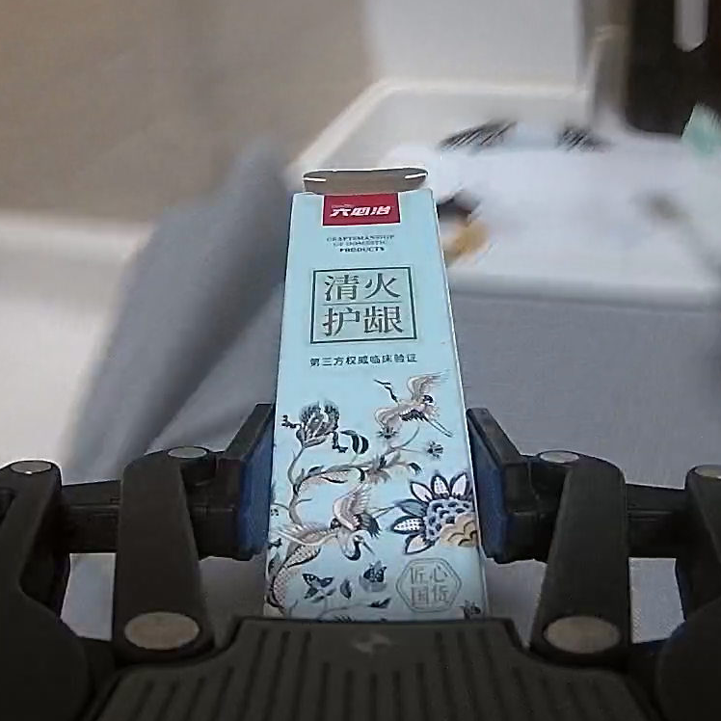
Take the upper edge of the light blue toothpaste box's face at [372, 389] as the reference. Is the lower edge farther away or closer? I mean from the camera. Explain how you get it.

Normal (right, down, forward): x=-0.06, y=-0.61, z=-0.79
Result: closer

